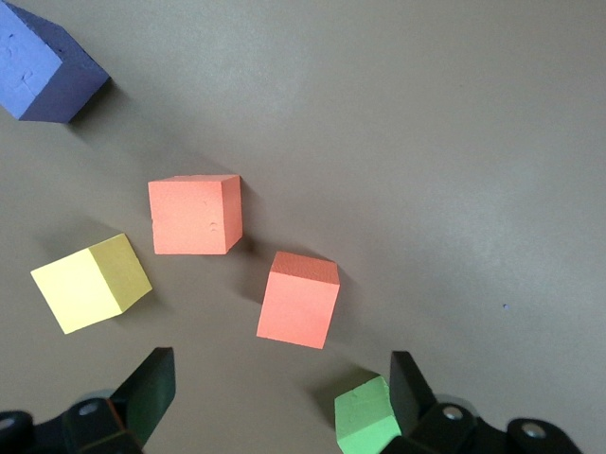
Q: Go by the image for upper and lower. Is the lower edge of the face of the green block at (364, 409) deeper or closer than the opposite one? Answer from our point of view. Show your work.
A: Normal (right, down, forward): x=-0.52, y=-0.84, z=-0.16
Result: Closer.
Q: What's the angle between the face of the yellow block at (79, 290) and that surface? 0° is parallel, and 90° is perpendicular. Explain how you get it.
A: Normal (right, down, forward): x=-0.04, y=0.21, z=-0.98
Other normal: x=-0.52, y=-0.84, z=-0.16
Result: 90°.
